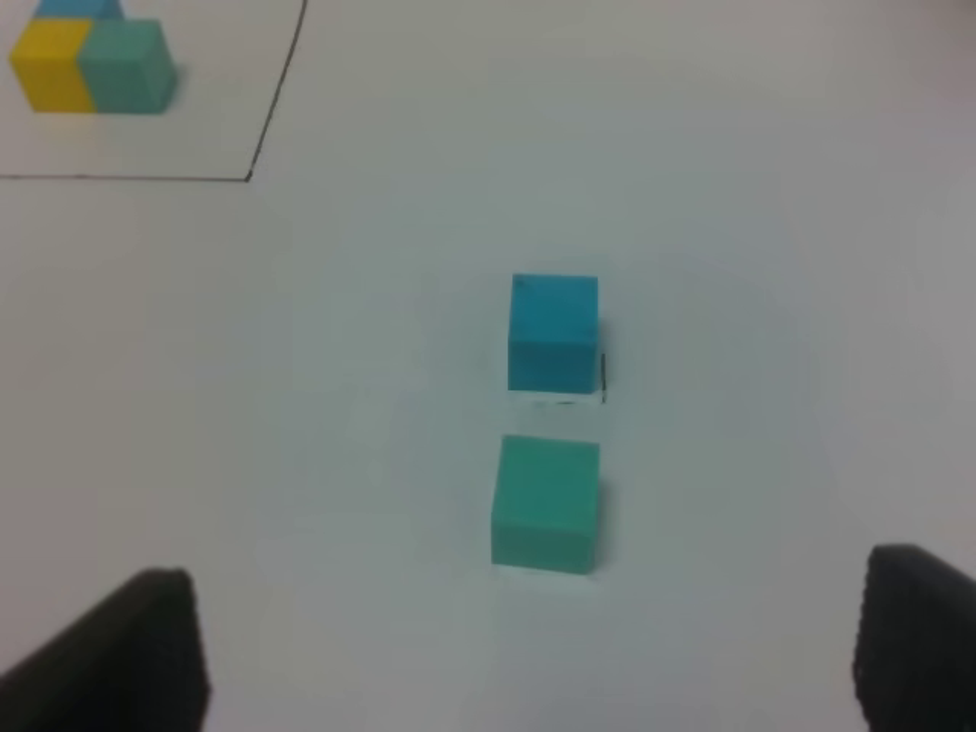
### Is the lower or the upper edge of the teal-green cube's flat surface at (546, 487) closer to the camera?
lower

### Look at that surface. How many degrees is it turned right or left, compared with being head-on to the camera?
4° right

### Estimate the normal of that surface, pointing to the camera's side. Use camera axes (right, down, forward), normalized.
(0.01, -0.55, -0.83)

